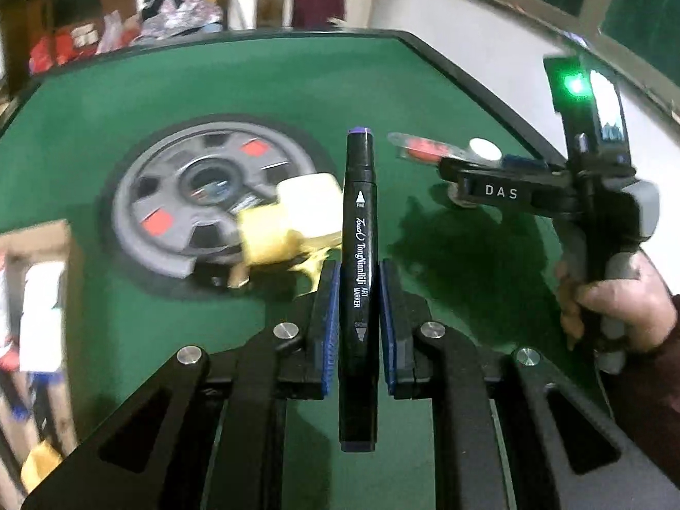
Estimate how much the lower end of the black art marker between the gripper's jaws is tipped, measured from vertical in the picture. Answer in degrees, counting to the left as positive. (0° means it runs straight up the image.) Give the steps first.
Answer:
Ends: lower (357, 452); upper (359, 127)
Result: 0
